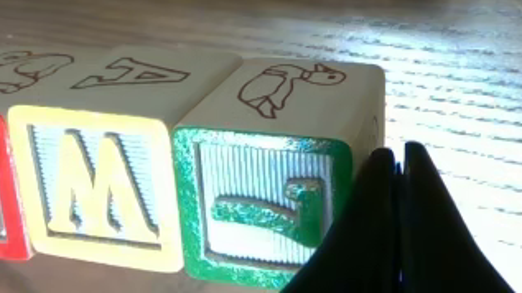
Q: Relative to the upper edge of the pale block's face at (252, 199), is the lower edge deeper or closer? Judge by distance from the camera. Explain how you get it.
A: Normal (right, down, forward): x=-0.36, y=0.46, z=-0.81
Result: Deeper.
